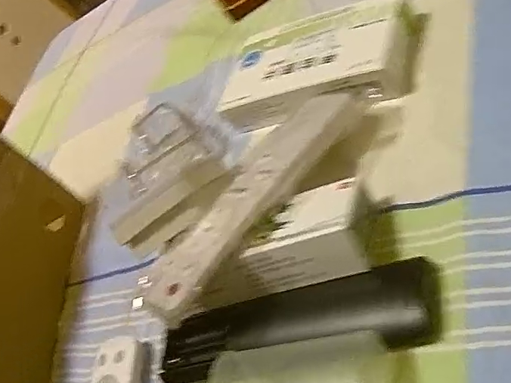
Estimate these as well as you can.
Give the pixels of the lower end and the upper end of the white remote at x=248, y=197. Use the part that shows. x=151, y=313 and x=353, y=89
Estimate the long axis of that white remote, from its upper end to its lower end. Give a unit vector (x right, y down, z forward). x=-0.64, y=0.70, z=-0.32
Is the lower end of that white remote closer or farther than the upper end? closer
